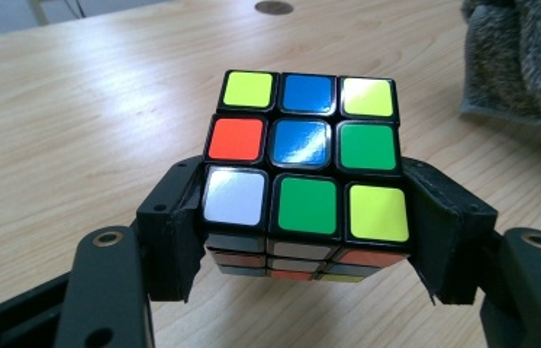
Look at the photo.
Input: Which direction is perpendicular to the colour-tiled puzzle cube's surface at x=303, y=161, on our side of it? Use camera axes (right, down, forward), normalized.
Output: x=-0.02, y=-0.44, z=-0.90
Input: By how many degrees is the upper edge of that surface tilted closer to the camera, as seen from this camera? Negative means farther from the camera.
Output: -29
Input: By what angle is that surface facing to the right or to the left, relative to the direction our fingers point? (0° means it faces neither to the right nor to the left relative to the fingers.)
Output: Left by 3 degrees.
